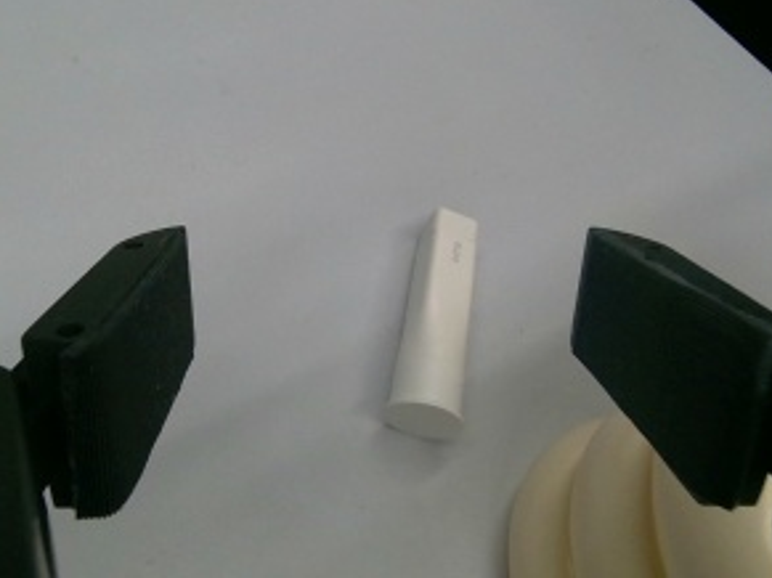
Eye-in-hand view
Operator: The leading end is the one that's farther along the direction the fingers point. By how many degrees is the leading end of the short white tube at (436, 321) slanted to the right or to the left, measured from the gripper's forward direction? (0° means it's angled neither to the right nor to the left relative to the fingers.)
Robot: to the right by 15°
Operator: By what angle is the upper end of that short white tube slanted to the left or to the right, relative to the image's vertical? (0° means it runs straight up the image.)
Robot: to the right by 8°
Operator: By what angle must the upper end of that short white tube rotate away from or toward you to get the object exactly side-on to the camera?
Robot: turn it toward me by 36°
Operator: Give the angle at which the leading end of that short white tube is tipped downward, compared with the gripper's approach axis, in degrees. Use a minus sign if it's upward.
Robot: -33
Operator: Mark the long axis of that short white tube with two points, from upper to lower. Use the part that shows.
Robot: (451, 211) and (419, 435)
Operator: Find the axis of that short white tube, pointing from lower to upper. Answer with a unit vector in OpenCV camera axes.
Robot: x=0.17, y=-0.79, z=0.59
